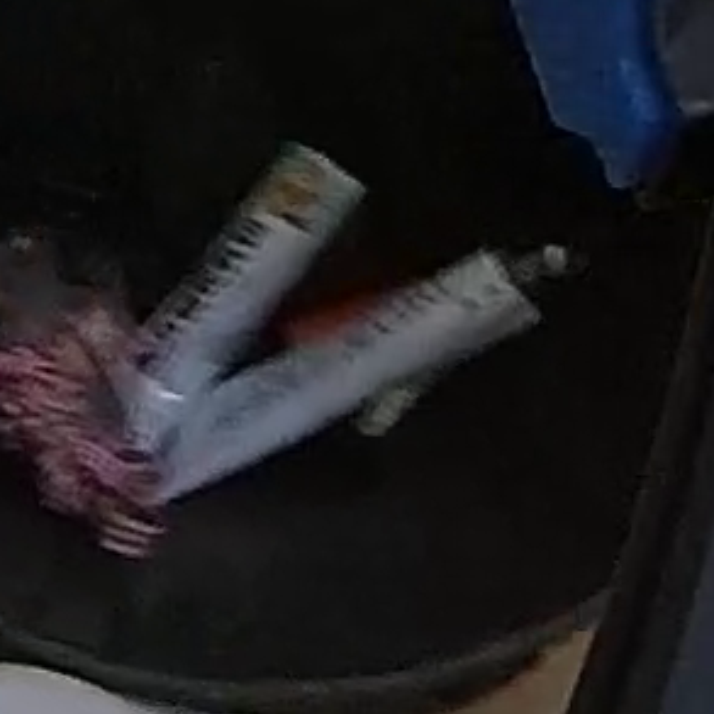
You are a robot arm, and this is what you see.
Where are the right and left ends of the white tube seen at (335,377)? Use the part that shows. (518,273) and (146,468)
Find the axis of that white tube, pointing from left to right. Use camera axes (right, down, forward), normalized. (0.85, -0.50, -0.17)
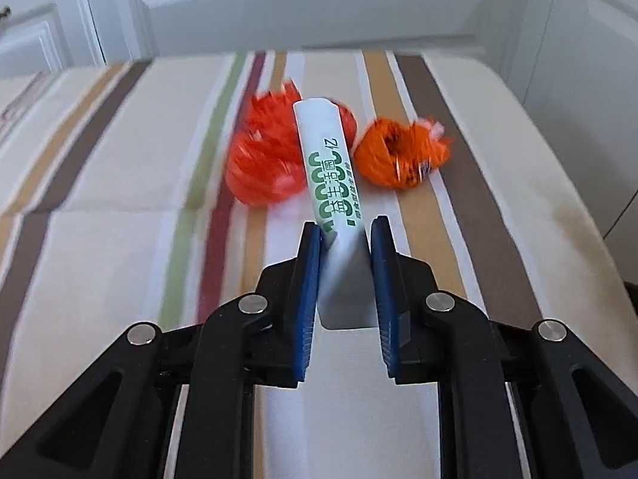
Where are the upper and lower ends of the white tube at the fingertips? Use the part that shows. (316,97) and (356,330)
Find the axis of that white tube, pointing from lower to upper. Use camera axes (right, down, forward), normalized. (-0.14, -0.94, 0.32)
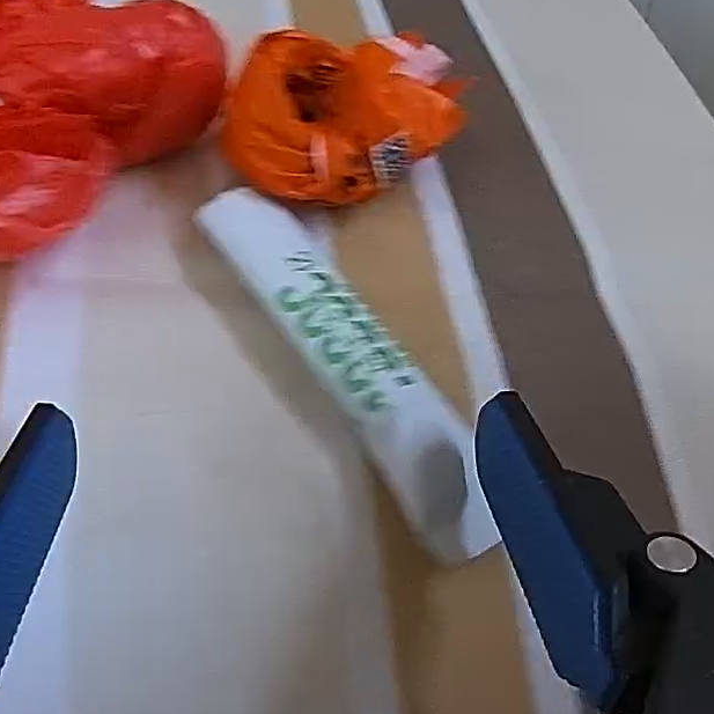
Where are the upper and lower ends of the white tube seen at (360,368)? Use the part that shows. (228,186) and (492,547)
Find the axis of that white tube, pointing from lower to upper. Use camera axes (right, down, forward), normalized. (-0.56, -0.76, 0.34)
